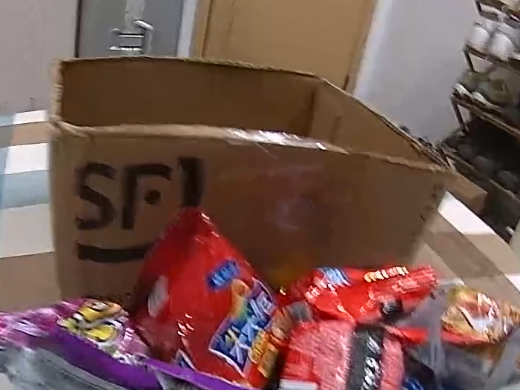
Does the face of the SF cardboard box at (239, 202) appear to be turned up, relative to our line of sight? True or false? False.
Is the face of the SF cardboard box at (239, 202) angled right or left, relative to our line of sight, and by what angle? Right by 20 degrees.
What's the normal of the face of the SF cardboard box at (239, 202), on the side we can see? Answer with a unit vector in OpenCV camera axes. x=0.33, y=0.48, z=-0.81
